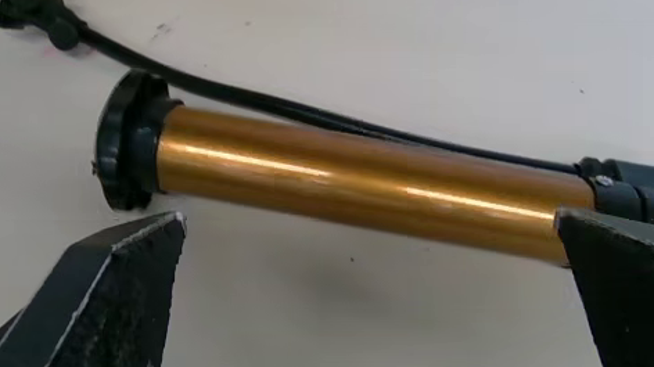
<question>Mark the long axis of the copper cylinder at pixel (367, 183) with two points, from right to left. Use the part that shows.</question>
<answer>(589, 225) and (158, 144)</answer>
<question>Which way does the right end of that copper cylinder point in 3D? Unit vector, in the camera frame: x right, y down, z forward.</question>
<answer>[0.98, 0.18, -0.02]</answer>
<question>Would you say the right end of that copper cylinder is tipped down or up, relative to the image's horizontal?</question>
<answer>Down</answer>
